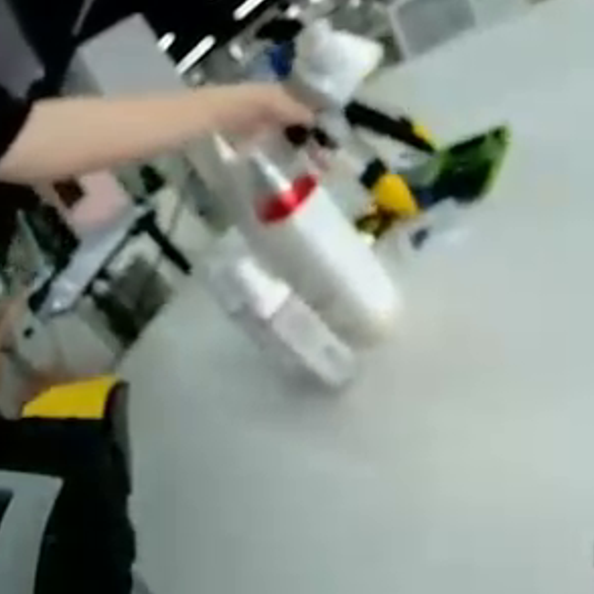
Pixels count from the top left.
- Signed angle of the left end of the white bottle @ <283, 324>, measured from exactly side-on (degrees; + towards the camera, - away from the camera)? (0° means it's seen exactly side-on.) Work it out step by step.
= Ends: left <219, 264>; right <350, 381>
Axis, right to left (right, down, forward): (-0.71, -0.66, -0.23)
Result: 15
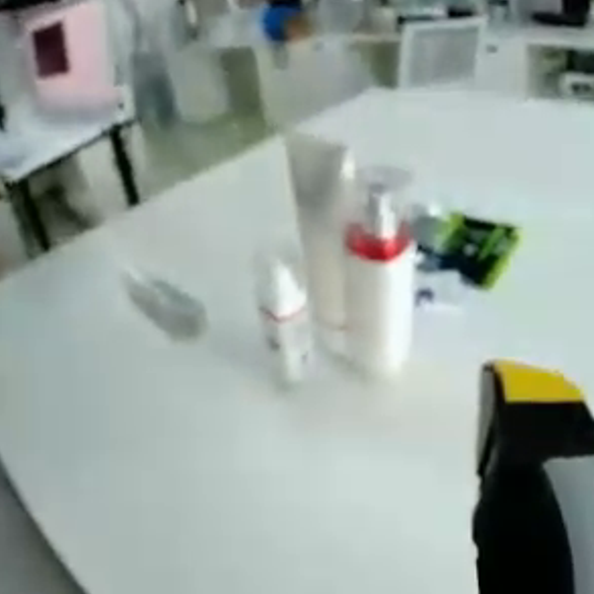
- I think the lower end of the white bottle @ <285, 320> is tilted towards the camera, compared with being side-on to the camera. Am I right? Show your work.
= Ends: lower <295, 384>; upper <274, 256>
Axis, upper to lower (right, down, forward): (0.13, 0.81, 0.57)
Result: no
